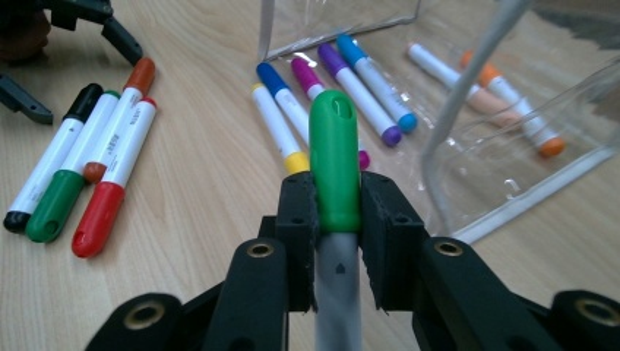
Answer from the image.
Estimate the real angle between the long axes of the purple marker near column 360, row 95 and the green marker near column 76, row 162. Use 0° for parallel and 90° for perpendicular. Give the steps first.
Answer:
Ends: upper column 320, row 46; lower column 398, row 143
Axis, lower to upper (right, down, forward): x=-0.39, y=-0.74, z=0.55
Other ends: upper column 110, row 90; lower column 38, row 241
Other axis, lower to upper: x=-0.06, y=-0.81, z=0.59
Result: 19 degrees
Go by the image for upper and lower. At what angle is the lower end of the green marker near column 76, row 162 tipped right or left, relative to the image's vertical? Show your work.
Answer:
Ends: lower column 38, row 241; upper column 110, row 90
Result: 25 degrees left
